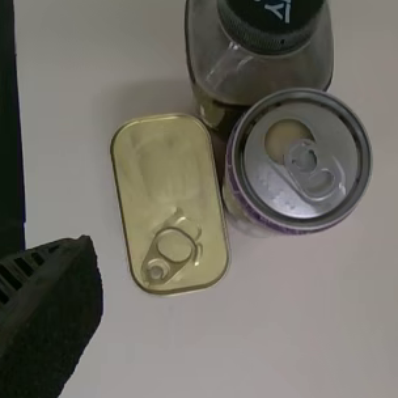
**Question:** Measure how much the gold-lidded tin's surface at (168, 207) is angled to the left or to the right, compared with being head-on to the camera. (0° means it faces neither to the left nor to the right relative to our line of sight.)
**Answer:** to the left by 8°

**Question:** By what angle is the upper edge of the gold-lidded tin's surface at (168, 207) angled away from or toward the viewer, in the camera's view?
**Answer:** away from the viewer by 2°

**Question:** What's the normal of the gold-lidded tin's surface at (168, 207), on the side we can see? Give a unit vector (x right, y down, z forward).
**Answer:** [-0.08, -0.04, -1.00]

